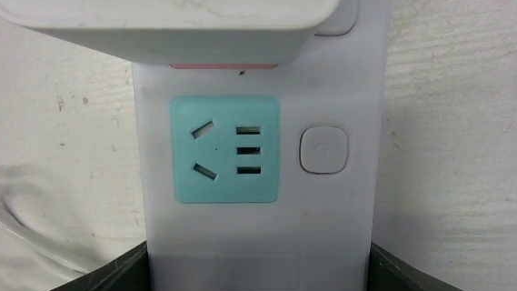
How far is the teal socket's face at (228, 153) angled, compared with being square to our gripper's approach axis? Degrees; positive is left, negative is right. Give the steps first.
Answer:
Normal (right, down, forward): [-0.03, 0.09, -1.00]
Fingers: [0.01, -0.65, 0.76]
Result: 1
